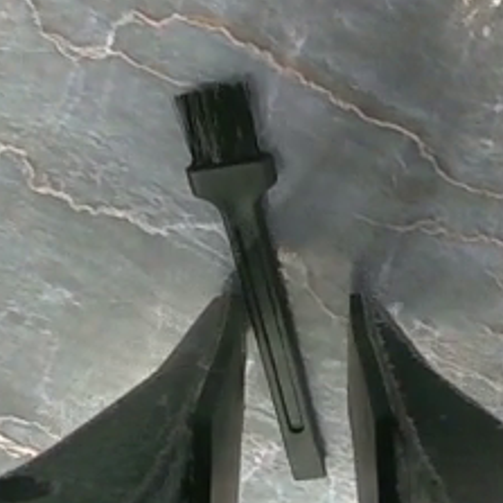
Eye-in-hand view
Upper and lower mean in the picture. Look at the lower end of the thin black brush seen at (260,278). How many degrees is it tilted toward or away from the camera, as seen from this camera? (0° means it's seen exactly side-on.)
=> away from the camera by 35 degrees
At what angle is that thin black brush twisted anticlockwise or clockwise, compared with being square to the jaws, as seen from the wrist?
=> anticlockwise by 12 degrees
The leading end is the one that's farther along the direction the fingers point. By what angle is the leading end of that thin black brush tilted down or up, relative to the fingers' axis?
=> up by 69 degrees
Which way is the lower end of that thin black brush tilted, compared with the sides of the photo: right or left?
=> right
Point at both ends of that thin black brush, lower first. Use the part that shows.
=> (314,479) and (208,85)
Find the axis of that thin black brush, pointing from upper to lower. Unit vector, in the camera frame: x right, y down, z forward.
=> (0.22, 0.83, 0.51)
